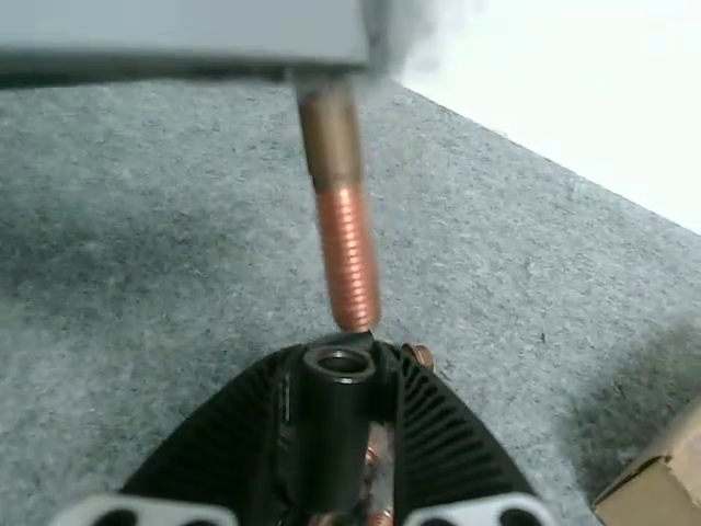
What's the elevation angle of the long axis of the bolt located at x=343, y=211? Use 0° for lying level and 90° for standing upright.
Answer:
55 degrees.
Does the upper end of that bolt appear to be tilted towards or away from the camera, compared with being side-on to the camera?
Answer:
Towards the camera.
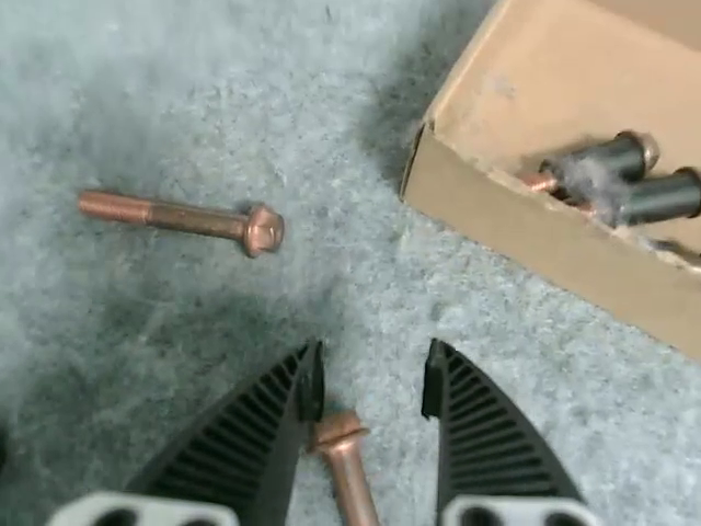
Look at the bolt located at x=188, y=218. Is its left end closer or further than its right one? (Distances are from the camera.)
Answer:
Further.
